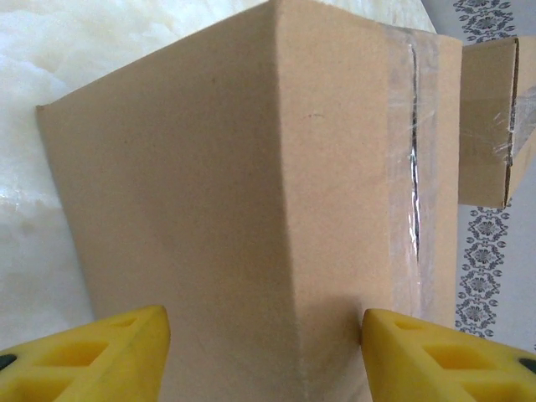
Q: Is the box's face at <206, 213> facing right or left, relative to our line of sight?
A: Left.
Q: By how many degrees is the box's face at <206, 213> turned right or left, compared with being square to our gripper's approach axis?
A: Left by 42 degrees.
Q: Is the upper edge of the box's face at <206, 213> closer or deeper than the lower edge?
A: Closer.
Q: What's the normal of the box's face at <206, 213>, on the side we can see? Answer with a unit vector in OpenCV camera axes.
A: [-0.67, 0.23, -0.71]
